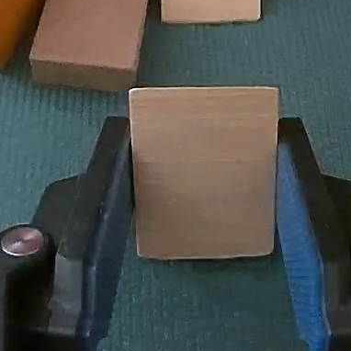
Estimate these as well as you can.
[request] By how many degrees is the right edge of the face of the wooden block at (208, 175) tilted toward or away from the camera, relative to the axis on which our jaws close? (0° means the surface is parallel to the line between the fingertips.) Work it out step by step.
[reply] Normal (right, down, forward): x=-0.03, y=0.43, z=-0.90
Line between the fingertips: x=1.00, y=0.01, z=-0.04
Result: Away from the camera by 1°.
